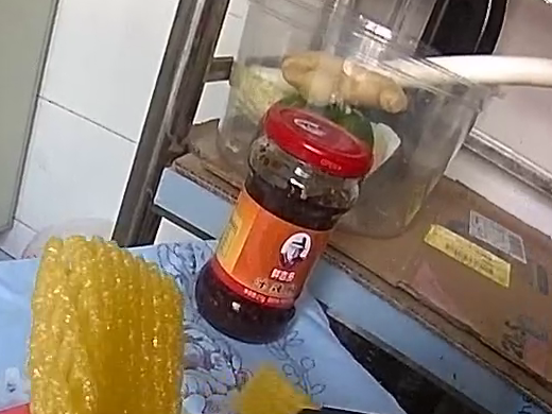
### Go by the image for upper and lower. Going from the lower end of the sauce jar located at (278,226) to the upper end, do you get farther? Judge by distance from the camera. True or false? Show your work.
Ends: upper (325,117); lower (228,335)
Axis, lower to upper (right, down, forward): (0.38, -0.84, -0.39)
Result: False

